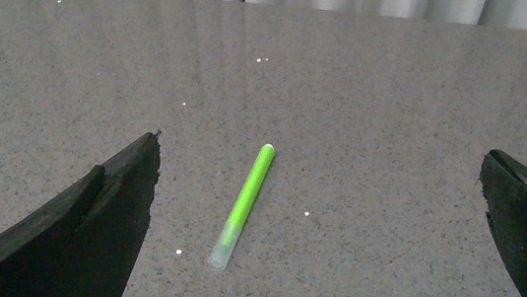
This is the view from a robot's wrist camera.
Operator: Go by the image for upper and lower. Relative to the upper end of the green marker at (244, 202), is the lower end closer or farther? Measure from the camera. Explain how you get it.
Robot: Ends: lower (215, 266); upper (270, 144)
Axis, upper to lower (right, down, forward): x=-0.34, y=0.73, z=-0.59
Result: closer
